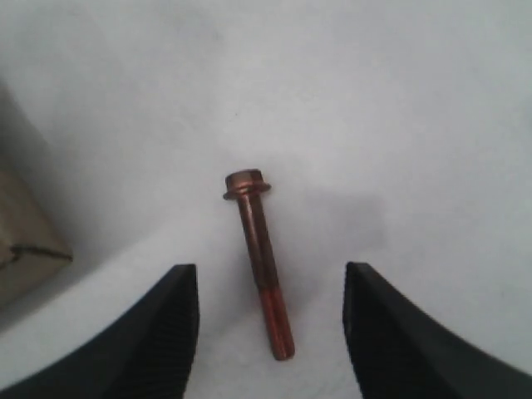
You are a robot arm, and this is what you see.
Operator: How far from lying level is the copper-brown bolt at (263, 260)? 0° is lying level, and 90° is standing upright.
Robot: 2°
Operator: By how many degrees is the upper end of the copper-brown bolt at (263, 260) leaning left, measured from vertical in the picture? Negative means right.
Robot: 13
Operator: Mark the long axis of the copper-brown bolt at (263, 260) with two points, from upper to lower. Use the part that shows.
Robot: (241, 170) and (286, 359)
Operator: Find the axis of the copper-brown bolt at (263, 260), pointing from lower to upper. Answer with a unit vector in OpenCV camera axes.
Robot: (-0.23, -0.97, 0.07)
